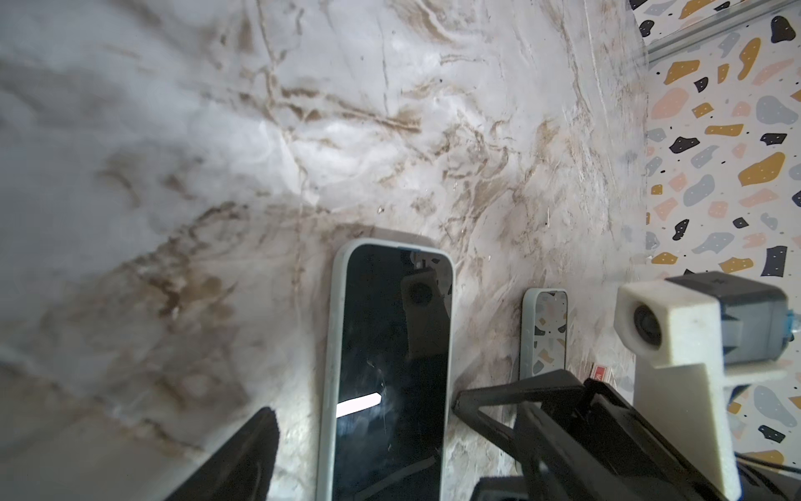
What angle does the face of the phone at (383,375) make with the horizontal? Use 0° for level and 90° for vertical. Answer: 1°
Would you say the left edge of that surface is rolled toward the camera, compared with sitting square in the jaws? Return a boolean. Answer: true
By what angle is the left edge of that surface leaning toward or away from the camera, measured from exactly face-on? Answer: 38° toward the camera
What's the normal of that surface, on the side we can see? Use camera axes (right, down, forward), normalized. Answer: (0.64, -0.02, -0.77)
